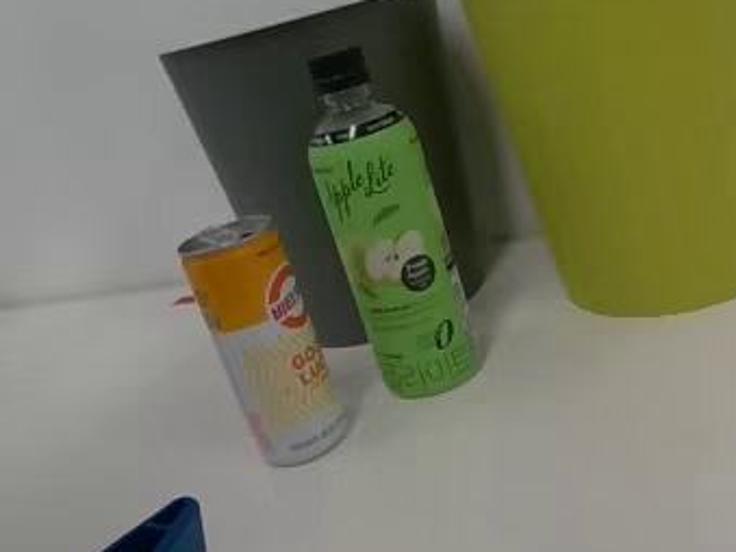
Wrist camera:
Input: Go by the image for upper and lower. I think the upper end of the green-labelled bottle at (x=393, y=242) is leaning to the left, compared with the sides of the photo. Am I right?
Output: Yes
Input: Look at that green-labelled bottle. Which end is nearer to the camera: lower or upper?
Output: Upper
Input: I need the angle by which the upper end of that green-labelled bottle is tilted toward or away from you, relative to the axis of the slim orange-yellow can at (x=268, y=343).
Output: 0°
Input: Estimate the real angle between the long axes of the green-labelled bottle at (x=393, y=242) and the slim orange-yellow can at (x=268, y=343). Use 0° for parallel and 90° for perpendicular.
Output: 2°
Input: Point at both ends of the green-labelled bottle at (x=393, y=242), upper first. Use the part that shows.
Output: (x=347, y=86) and (x=438, y=394)
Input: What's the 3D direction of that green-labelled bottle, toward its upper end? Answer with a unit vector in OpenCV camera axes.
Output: [-0.28, -0.91, -0.30]
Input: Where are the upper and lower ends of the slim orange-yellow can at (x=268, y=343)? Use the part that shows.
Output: (x=220, y=225) and (x=316, y=459)
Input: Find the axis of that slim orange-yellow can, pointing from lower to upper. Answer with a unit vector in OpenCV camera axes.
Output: [-0.31, -0.90, -0.31]
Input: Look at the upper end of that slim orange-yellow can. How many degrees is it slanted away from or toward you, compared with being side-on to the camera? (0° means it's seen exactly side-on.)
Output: 20° toward
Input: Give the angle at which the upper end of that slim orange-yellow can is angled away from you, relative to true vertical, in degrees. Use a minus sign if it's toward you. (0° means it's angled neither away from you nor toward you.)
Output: 1
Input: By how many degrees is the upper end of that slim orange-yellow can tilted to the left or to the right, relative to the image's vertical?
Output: 22° left
